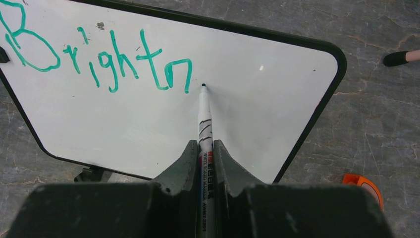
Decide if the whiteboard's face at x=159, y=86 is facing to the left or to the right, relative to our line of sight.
To the left
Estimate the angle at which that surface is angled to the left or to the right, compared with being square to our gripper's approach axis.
To the left by 9 degrees
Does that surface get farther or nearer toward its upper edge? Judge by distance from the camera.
Nearer
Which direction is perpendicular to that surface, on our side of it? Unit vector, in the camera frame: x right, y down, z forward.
[-0.16, 0.61, -0.77]
